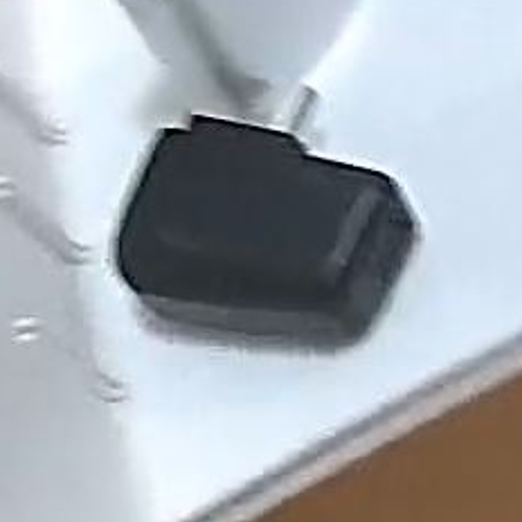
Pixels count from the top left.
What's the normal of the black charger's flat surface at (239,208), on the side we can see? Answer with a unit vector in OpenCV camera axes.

(-0.39, -0.45, -0.80)

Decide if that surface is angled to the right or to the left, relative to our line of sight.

to the left

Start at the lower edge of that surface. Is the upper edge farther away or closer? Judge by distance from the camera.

farther away

